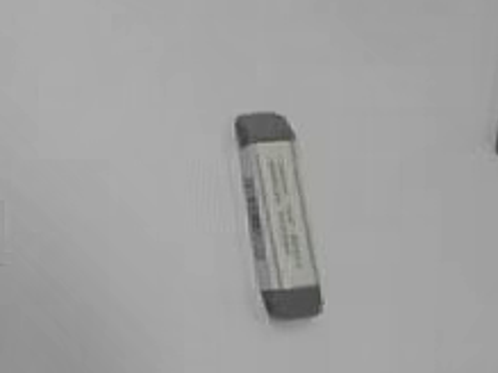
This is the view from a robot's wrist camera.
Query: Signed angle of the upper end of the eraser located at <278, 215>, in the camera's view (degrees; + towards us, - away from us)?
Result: -8
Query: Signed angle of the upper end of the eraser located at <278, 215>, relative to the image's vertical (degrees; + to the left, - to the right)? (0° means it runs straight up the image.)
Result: 9
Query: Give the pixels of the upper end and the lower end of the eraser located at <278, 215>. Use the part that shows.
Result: <262, 111> and <294, 319>
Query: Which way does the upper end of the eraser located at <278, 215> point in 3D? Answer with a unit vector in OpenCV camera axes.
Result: x=-0.15, y=-0.98, z=0.16
